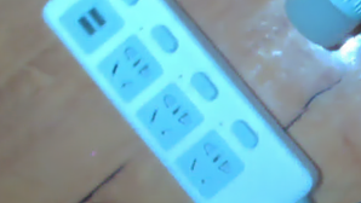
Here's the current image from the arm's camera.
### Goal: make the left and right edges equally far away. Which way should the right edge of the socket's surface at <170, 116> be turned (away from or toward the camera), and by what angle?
Turn it 22° away from the camera.

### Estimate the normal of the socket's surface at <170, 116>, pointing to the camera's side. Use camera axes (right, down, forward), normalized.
(-0.36, 0.04, -0.93)

